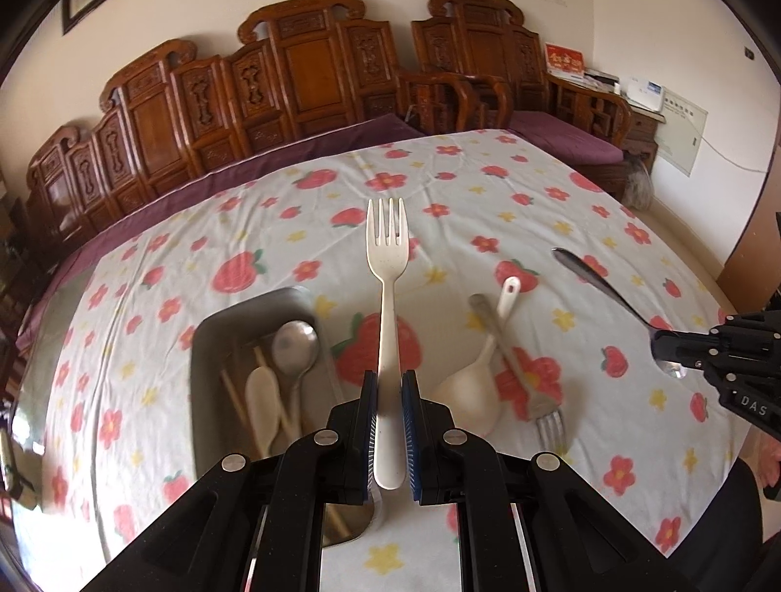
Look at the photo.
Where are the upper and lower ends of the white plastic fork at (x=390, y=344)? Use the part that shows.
(x=388, y=197) and (x=391, y=489)
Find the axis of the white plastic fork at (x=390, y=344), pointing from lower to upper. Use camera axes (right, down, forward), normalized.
[-0.01, -0.81, 0.58]
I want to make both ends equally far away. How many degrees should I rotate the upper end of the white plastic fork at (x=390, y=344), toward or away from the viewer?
turn it 34° toward the viewer
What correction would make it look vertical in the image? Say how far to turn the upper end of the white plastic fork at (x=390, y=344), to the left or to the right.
turn it 1° right
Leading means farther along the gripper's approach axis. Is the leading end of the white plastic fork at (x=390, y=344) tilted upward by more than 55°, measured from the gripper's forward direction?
no
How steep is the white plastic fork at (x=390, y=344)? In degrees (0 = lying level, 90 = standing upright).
6°
